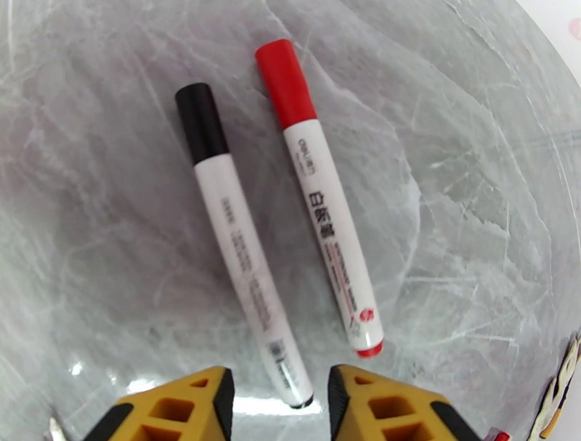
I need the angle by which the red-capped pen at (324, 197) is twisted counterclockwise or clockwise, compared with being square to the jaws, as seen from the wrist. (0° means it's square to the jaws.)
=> 20° counterclockwise
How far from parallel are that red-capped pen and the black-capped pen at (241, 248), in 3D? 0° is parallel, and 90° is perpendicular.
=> 1°
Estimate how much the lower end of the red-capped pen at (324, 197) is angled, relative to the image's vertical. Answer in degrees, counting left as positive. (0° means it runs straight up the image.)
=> -18
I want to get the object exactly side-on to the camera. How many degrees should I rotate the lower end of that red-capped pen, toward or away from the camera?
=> Turn it 4° toward the camera
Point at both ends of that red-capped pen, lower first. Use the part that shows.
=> (371, 357) and (268, 42)
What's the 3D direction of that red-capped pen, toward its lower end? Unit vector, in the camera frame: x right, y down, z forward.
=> (0.32, 0.94, 0.09)
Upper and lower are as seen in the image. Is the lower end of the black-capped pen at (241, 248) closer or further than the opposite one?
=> Further
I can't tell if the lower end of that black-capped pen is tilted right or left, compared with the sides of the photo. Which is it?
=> Right
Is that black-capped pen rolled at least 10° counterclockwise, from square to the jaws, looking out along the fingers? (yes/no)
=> Yes
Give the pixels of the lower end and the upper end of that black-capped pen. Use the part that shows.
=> (302, 408) and (191, 84)
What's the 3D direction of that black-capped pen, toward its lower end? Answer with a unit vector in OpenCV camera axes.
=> (0.30, 0.95, 0.08)
